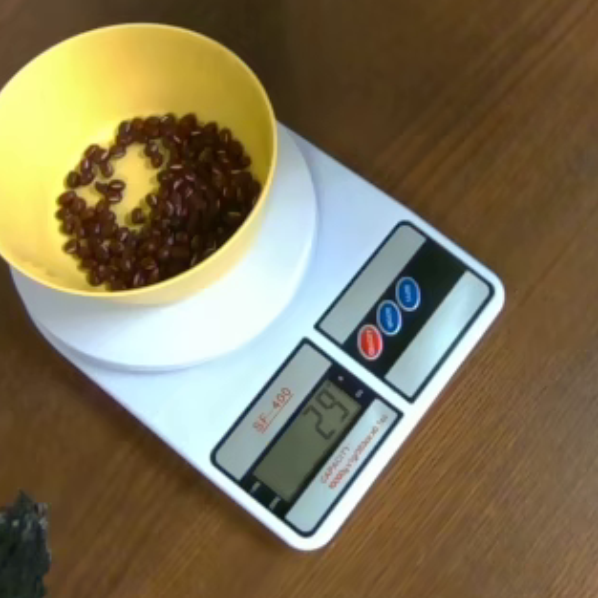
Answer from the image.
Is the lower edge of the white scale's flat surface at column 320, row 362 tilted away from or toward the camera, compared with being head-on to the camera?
Toward
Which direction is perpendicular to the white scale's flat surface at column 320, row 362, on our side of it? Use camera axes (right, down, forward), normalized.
(-0.02, -0.27, -0.96)
